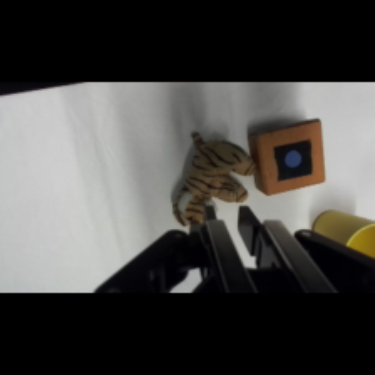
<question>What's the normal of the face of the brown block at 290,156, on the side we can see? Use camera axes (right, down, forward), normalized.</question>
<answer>x=0.05, y=0.21, z=-0.98</answer>
